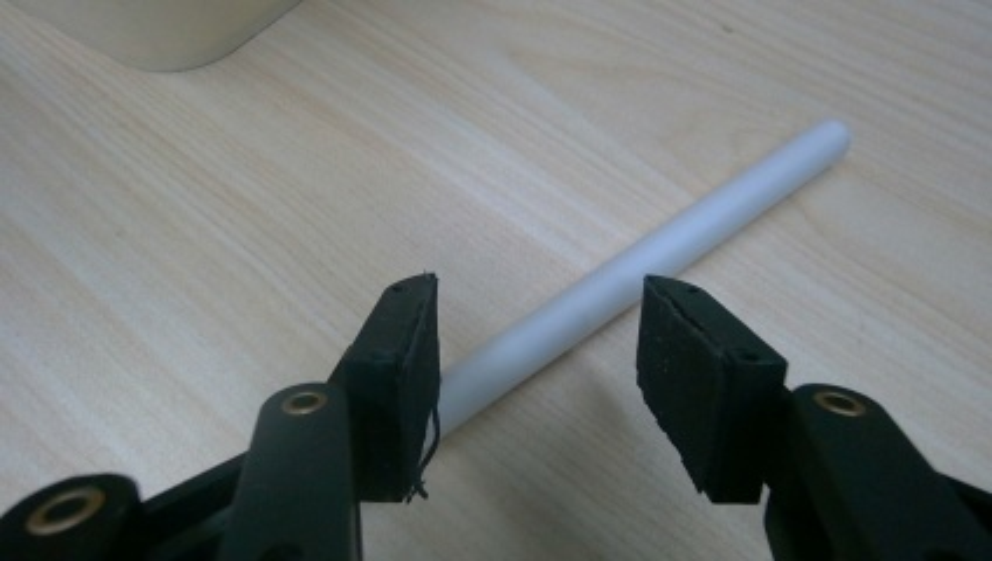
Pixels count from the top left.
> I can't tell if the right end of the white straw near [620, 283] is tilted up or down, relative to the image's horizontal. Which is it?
Up
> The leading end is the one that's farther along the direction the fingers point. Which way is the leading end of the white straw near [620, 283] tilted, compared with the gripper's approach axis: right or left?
Right
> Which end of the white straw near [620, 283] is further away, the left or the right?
Right
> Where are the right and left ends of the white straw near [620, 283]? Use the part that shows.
[845, 127] and [430, 413]
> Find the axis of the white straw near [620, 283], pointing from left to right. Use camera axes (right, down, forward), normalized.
[0.82, -0.52, 0.26]
